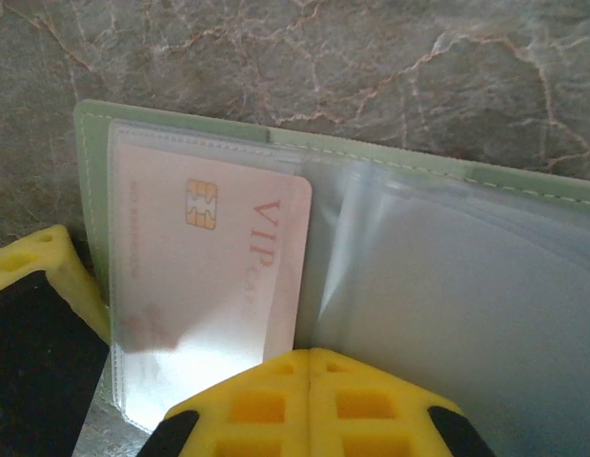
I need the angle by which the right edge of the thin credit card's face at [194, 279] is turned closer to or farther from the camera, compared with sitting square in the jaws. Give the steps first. Normal (right, down, forward): [-0.43, 0.21, -0.88]
Line between the fingertips: [1.00, 0.00, -0.04]
Result: closer by 23 degrees
